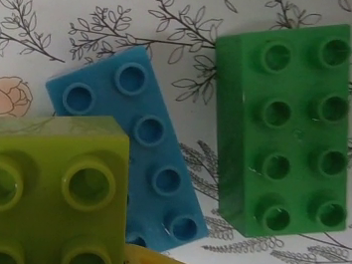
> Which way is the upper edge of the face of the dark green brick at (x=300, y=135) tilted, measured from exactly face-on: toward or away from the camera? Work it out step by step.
Normal (right, down, forward): [0.32, 0.20, -0.93]
Result: Toward
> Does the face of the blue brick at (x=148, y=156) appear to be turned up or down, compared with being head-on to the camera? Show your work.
Normal (right, down, forward): [0.33, 0.16, -0.93]
Result: Down
